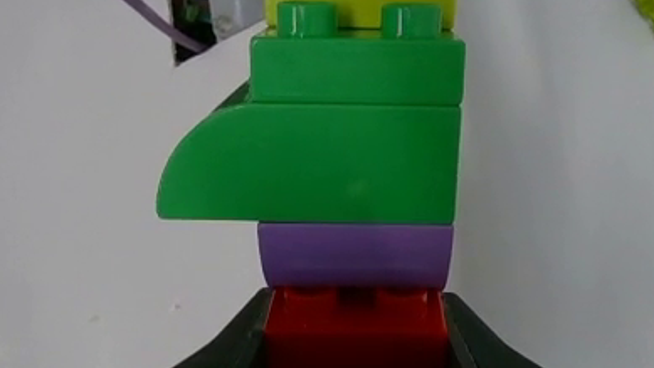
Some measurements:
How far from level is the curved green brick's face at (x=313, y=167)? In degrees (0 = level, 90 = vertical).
40 degrees

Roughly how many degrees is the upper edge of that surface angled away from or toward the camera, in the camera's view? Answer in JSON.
{"direction": "toward", "degrees": 17}

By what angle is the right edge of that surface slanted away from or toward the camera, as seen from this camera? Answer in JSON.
{"direction": "toward", "degrees": 7}

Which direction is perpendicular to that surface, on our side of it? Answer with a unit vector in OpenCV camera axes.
[-0.09, 0.32, -0.94]

